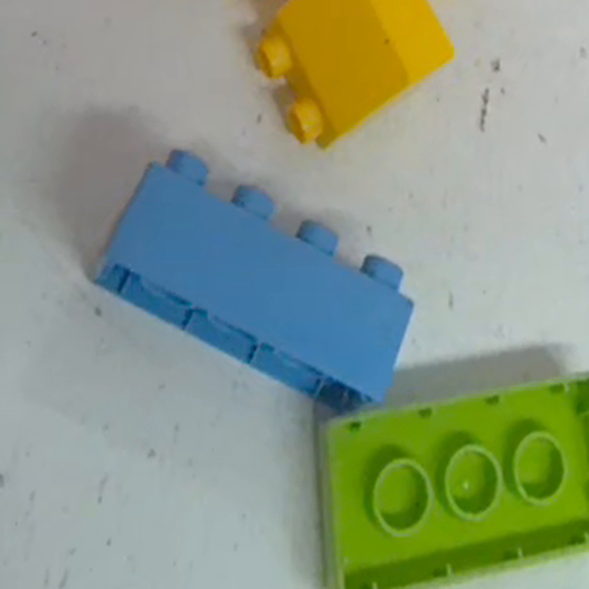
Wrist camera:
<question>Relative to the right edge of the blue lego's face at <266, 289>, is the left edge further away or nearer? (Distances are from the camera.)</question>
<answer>nearer</answer>
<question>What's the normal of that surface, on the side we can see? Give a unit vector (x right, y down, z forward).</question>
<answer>x=0.20, y=-0.10, z=-0.98</answer>
